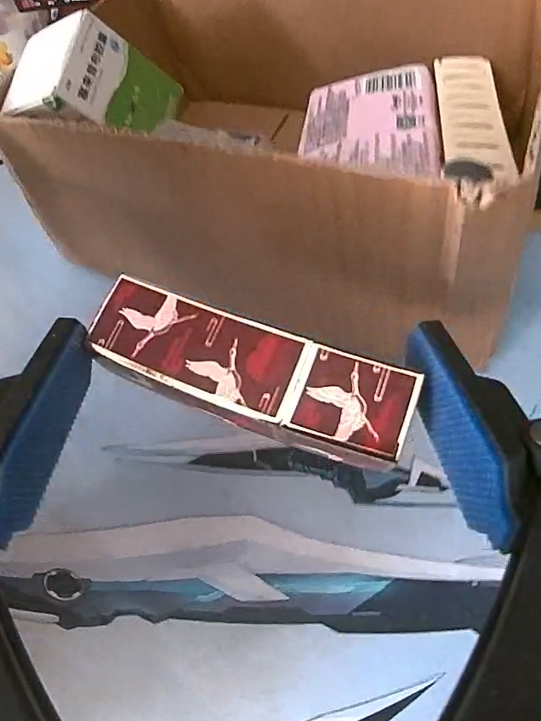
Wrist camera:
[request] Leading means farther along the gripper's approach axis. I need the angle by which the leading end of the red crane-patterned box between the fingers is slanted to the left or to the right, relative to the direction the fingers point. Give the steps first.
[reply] Ends: left (96, 312); right (411, 427)
Axis, right to left (right, down, forward): [-0.93, -0.33, 0.18]
Fingers: [-0.04, -0.55, 0.83]
Result: 68° to the left
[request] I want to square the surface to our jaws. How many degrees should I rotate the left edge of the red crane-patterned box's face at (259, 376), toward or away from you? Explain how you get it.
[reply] Normal (right, down, forward): [-0.07, -0.34, -0.94]
Line between the fingertips: [1.00, -0.01, 0.05]
Result: turn it 6° toward me
